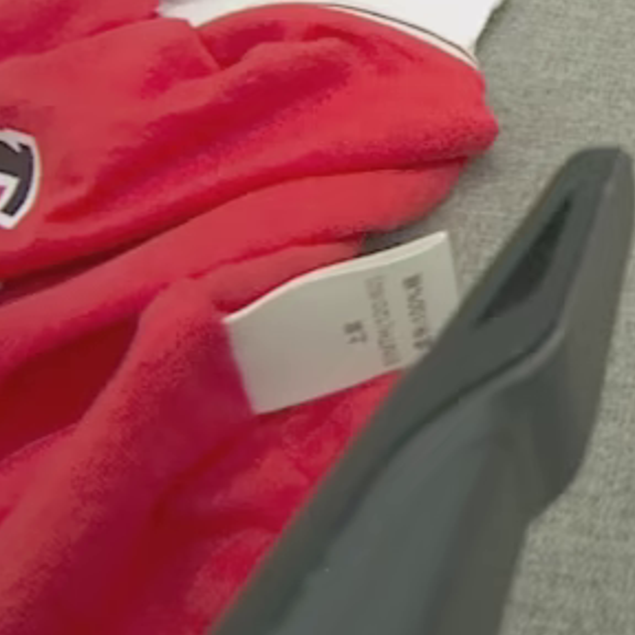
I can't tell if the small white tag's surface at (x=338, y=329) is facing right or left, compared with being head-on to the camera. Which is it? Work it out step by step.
Normal (right, down, forward): x=0.28, y=0.69, z=-0.66
Result: Right.

